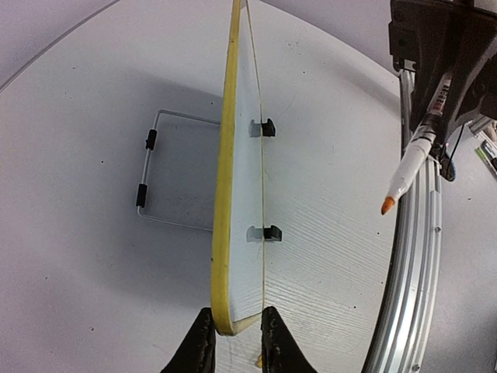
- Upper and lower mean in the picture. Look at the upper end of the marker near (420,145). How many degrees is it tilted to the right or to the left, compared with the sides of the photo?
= to the right by 25 degrees
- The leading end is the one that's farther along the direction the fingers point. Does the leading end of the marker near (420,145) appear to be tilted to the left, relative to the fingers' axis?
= no
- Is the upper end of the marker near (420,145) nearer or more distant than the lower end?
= more distant
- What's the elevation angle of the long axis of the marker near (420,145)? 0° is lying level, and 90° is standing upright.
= 12 degrees
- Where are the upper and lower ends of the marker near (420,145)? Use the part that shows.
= (449,71) and (383,215)
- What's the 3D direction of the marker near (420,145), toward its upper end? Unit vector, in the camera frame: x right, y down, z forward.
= (0.66, -0.70, 0.27)
